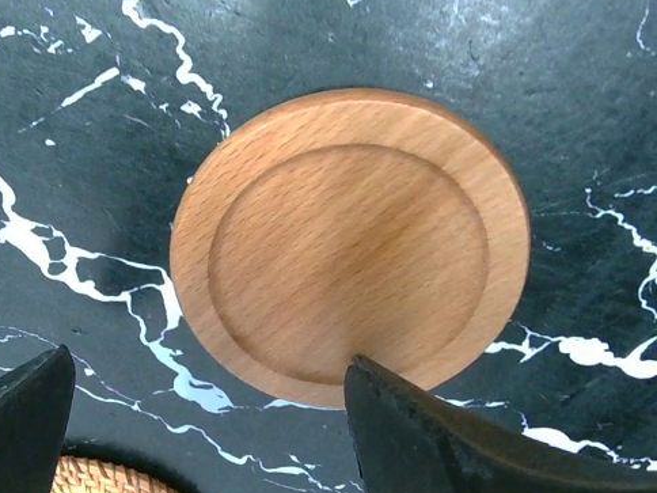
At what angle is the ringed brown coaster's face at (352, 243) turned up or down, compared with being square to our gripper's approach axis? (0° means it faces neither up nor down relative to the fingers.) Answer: 19 degrees up.
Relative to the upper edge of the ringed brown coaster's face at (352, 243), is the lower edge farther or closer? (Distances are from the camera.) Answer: Farther.
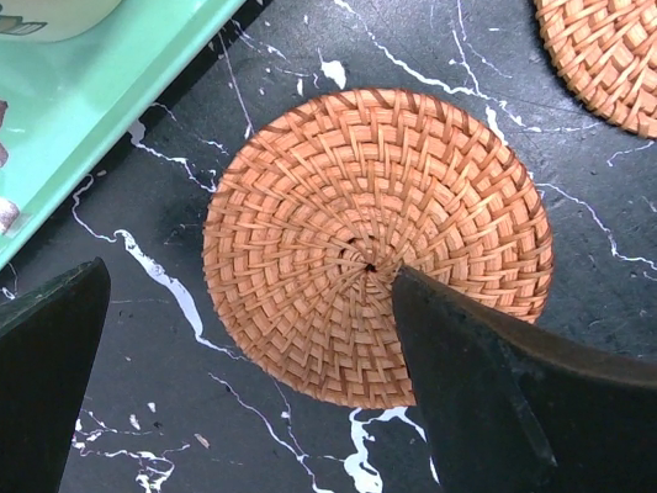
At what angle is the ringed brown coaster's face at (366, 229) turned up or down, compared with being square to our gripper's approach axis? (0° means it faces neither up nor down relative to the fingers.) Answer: 35 degrees up.
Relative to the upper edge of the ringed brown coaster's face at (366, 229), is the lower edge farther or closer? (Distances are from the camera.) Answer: Farther.
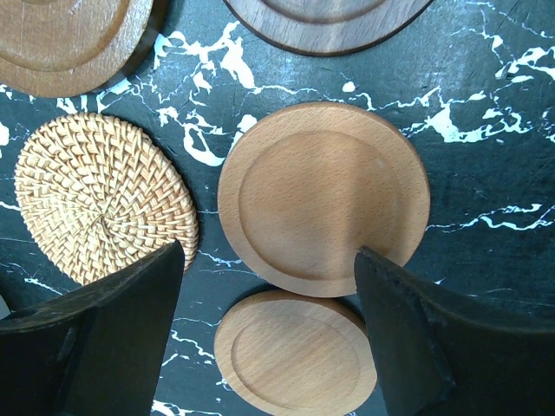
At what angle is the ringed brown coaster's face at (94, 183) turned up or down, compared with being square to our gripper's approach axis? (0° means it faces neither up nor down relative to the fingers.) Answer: 27 degrees up.
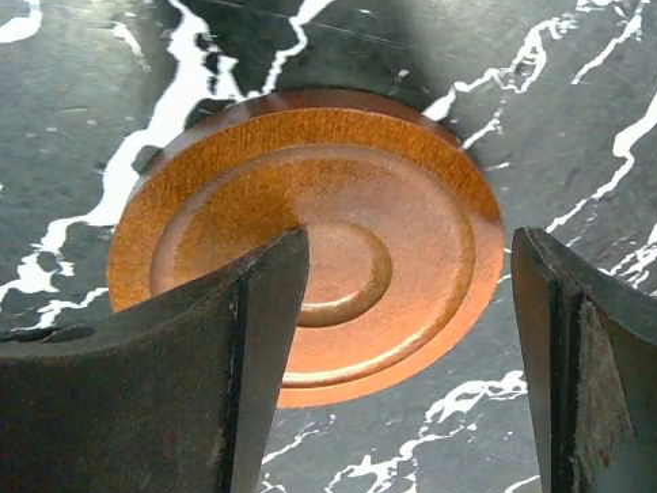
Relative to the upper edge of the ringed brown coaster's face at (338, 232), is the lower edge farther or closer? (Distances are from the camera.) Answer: Farther.
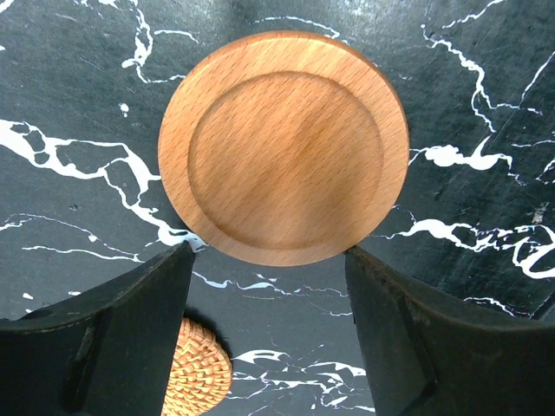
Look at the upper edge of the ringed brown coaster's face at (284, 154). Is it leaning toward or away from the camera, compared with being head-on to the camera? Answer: Toward the camera.
